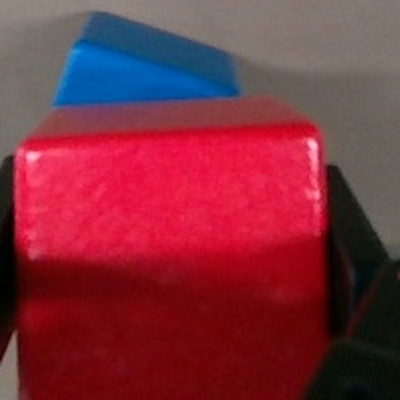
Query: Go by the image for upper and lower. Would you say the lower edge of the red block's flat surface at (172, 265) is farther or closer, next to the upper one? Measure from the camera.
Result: farther
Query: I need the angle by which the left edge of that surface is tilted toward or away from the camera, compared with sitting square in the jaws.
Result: 2 degrees toward
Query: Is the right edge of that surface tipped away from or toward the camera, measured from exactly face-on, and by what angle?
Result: 2 degrees toward
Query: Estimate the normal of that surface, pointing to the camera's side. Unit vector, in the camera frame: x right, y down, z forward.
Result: [0.00, 0.28, -0.96]
